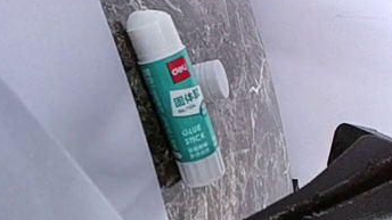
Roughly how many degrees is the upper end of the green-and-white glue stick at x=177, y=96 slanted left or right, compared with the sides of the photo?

left by 19 deg

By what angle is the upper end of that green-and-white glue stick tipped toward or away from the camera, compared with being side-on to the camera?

toward by 16 deg

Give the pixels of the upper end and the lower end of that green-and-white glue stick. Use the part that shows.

x=143, y=8 and x=205, y=185

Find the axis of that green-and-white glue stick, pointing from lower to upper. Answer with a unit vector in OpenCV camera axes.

x=-0.29, y=-0.91, z=-0.30

